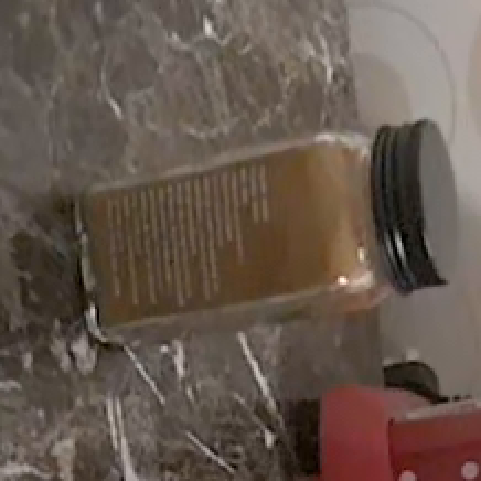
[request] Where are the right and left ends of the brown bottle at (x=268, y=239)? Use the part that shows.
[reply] (x=455, y=198) and (x=86, y=279)
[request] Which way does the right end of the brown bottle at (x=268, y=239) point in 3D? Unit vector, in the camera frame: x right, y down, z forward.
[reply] x=0.92, y=-0.18, z=-0.35
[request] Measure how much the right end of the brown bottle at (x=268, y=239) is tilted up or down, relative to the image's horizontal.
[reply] Up by 12°
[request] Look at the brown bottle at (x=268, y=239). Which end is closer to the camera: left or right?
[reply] Right
